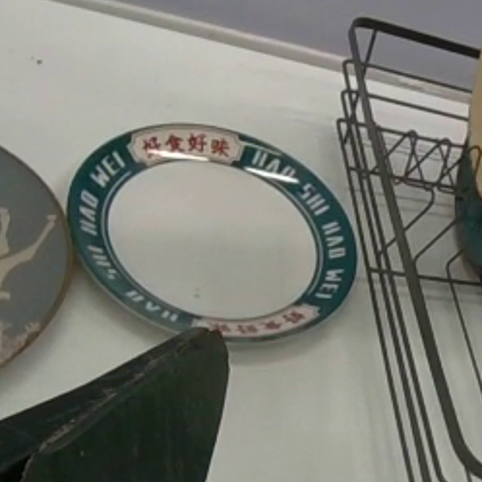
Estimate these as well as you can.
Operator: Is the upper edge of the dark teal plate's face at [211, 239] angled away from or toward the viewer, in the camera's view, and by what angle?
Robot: away by 40 degrees
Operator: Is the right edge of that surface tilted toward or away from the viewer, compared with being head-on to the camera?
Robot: away
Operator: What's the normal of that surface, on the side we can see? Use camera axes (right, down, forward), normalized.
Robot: [0.24, -0.62, -0.75]
